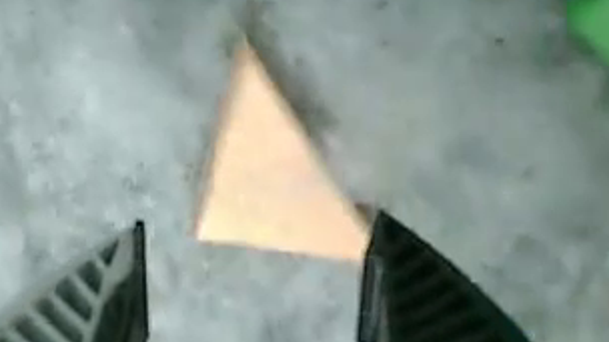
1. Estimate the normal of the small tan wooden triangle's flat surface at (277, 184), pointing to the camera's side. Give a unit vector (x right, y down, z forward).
[0.21, 0.53, -0.82]
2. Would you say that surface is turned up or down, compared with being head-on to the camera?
Down
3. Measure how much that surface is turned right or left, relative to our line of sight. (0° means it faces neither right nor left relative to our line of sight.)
Right by 12 degrees
